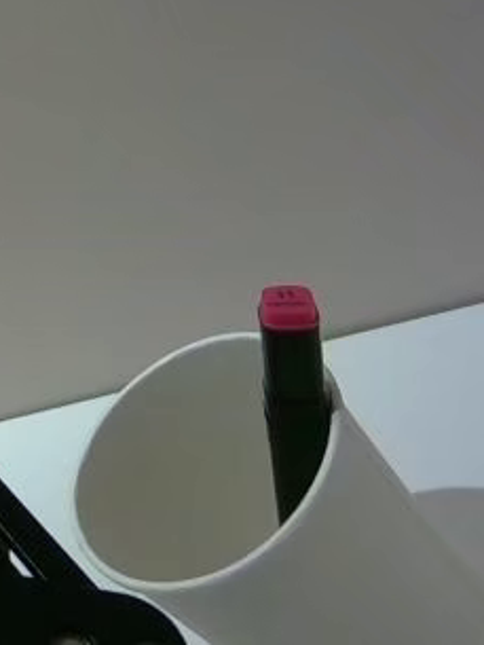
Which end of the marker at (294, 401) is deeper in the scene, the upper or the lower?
the lower end

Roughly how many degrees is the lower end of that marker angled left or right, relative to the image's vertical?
0 degrees

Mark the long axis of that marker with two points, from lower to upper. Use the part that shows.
(295, 523) and (293, 286)

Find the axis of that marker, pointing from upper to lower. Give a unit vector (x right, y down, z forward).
(-0.02, 0.90, 0.43)

